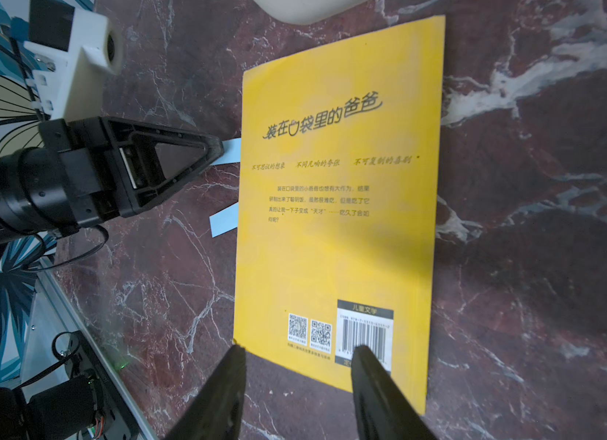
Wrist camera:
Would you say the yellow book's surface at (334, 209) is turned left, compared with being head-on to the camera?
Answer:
yes
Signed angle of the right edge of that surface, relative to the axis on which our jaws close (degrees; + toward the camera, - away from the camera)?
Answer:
28
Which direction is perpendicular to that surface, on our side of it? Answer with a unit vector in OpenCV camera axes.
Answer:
(-0.45, 0.01, -0.89)
